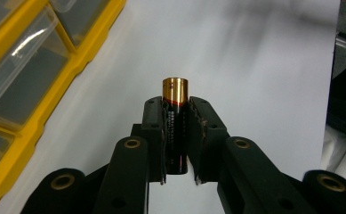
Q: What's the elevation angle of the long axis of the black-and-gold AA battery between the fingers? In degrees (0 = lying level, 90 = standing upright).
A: 18°
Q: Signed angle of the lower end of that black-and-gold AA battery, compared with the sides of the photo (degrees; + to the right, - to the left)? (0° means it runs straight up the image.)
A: 0
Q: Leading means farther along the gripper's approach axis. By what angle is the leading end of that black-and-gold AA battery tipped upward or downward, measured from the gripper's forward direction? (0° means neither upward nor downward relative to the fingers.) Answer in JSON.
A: {"direction": "up", "degrees": 71}
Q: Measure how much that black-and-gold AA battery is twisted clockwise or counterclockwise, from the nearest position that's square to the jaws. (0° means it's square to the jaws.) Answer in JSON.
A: {"direction": "CW", "degrees": 1}
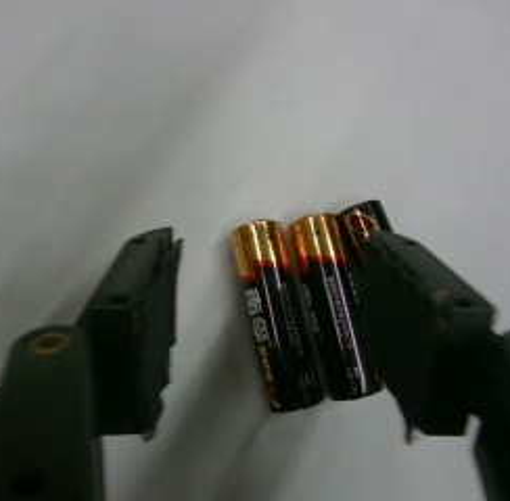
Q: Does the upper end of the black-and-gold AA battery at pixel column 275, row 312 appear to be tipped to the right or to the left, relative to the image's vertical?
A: left
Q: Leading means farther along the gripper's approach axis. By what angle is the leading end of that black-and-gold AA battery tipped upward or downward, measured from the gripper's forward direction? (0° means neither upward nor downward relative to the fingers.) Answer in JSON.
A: {"direction": "up", "degrees": 60}
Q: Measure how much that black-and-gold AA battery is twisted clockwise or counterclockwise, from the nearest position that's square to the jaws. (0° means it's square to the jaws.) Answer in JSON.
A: {"direction": "CCW", "degrees": 14}
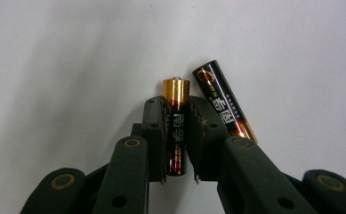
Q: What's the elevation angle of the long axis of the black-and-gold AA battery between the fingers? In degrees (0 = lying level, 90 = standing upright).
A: 3°
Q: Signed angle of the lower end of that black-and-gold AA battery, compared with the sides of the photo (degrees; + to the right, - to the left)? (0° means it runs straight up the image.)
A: 0
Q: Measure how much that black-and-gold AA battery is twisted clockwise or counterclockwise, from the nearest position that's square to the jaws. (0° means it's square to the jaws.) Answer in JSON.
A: {"direction": "none", "degrees": 0}
